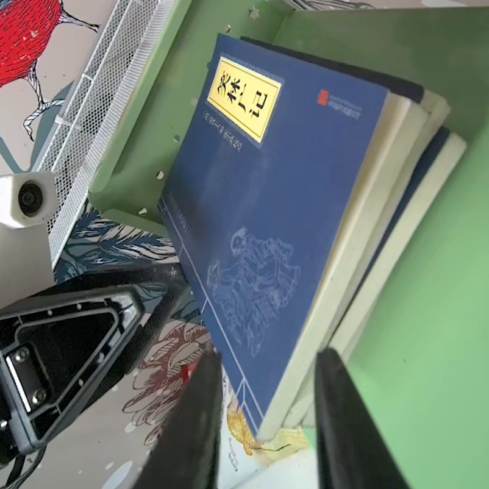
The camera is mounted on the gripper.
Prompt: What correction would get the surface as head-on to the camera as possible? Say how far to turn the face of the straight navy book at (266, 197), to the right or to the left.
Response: Turn it right by 58°.

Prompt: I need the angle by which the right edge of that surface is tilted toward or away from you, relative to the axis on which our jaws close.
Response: Toward by 56°.

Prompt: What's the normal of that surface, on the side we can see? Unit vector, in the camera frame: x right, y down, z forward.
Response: [-0.86, -0.13, -0.50]

